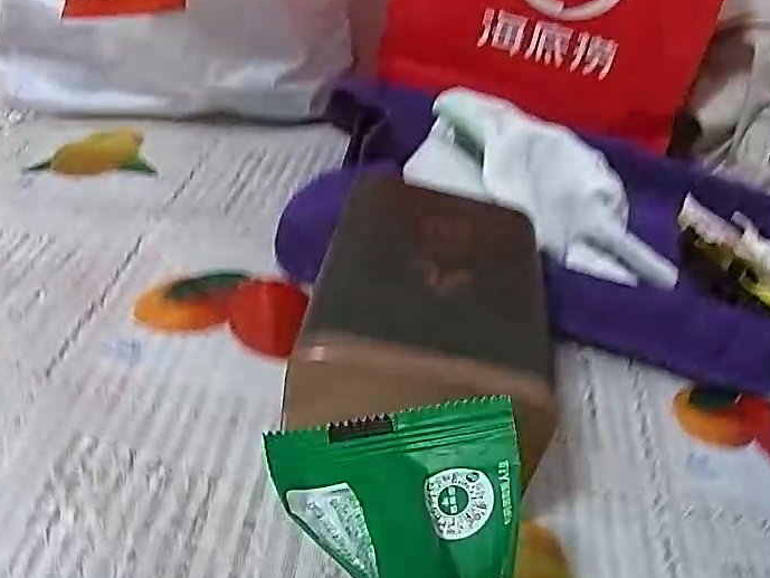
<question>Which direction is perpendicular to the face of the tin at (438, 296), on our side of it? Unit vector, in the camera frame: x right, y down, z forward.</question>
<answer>(0.16, -0.80, -0.57)</answer>
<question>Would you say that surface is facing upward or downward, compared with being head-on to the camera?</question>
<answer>Up</answer>
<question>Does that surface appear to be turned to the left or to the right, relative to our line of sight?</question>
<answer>Right</answer>
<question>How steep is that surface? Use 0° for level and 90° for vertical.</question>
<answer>1°</answer>
